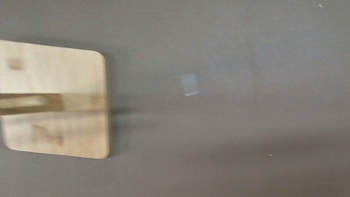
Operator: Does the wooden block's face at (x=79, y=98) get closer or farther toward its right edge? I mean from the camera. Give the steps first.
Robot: Normal (right, down, forward): (-0.28, 0.03, -0.96)
Result: Closer.
